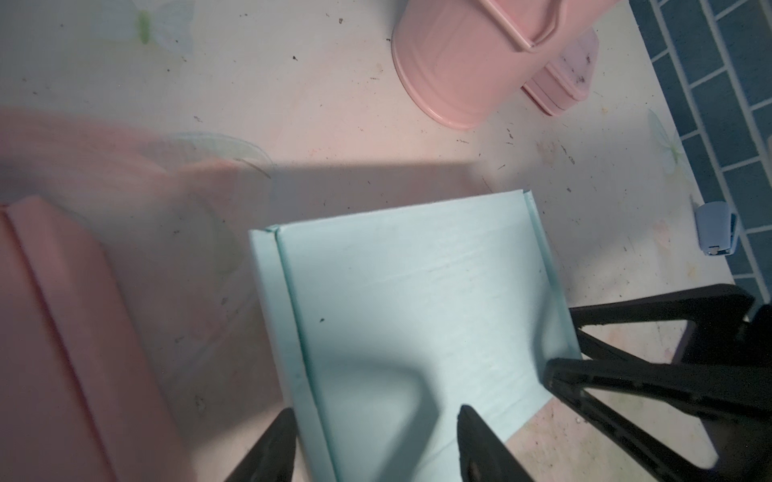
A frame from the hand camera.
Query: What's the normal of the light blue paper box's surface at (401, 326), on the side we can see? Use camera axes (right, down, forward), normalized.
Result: x=0.46, y=-0.26, z=-0.85
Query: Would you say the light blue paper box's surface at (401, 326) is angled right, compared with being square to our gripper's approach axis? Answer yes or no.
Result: yes
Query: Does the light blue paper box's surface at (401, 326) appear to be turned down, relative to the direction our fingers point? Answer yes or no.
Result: no
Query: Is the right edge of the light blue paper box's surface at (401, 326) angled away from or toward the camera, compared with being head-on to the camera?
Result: away from the camera
